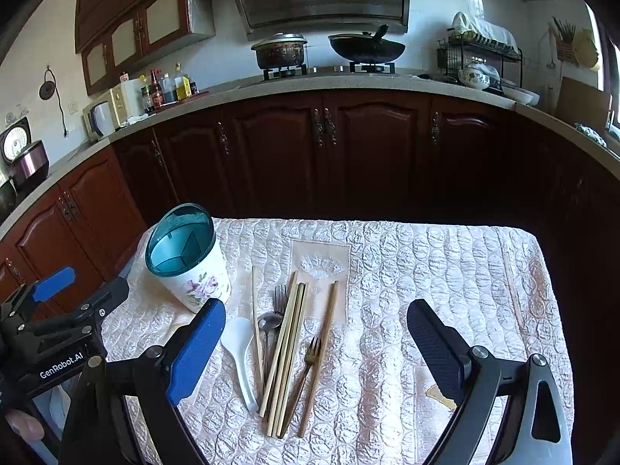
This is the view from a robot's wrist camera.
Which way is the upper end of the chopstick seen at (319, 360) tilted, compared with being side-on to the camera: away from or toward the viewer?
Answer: Away
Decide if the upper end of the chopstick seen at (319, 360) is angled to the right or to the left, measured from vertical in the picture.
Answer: Right
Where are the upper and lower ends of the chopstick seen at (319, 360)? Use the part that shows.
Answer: (336, 280) and (300, 437)
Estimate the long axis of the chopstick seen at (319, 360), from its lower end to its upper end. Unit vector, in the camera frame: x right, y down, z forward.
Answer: x=0.22, y=-0.63, z=0.74
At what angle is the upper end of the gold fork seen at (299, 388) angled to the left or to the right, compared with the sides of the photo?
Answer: Right by 21°
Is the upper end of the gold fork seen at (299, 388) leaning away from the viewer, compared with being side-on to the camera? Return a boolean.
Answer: True
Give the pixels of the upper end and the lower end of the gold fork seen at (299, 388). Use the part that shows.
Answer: (318, 338) and (279, 438)
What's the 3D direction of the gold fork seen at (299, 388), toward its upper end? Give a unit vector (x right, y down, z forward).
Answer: x=0.31, y=-0.61, z=0.73
